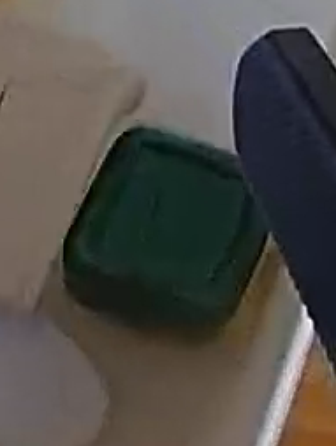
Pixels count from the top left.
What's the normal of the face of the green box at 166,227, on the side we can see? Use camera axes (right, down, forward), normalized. [0.07, -0.29, -0.95]
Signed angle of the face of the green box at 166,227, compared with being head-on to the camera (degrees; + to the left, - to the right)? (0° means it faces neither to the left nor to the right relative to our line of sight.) -4
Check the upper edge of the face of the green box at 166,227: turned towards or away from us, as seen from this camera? away from us
